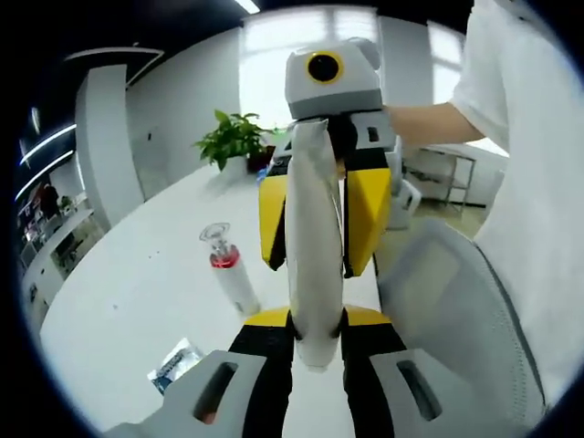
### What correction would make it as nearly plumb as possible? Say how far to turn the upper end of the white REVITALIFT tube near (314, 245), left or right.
0 deg

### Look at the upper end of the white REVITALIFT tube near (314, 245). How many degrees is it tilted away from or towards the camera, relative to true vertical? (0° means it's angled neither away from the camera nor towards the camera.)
away by 19 deg

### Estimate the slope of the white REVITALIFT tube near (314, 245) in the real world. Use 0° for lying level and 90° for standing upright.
71 deg

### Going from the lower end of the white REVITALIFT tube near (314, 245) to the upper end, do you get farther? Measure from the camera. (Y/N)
N

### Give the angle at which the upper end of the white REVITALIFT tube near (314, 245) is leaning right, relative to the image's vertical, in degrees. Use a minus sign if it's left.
-3

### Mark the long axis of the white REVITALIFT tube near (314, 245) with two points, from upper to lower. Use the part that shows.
(308, 121) and (319, 369)

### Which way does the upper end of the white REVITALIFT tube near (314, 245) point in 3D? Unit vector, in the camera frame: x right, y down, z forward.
x=-0.07, y=-0.98, z=-0.18

